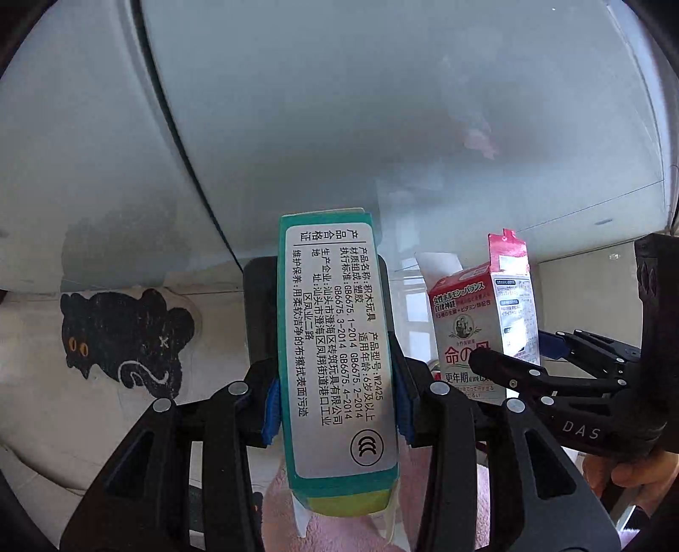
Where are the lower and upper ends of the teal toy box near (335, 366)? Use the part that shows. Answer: (345, 517) and (327, 210)
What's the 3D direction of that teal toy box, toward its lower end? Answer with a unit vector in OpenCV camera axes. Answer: x=0.06, y=0.94, z=-0.35
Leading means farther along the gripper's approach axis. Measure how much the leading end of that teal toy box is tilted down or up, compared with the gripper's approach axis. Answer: 54° up
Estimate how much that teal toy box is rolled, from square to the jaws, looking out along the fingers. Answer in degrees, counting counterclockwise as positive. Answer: 4
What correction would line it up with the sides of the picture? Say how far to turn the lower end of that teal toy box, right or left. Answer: turn it 3° left
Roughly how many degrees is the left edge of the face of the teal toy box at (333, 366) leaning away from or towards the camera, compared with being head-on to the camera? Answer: 3° towards
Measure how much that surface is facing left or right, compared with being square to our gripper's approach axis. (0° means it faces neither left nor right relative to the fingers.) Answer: 4° right
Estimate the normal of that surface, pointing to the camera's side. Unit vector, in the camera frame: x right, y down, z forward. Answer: x=0.08, y=-0.35, z=-0.93
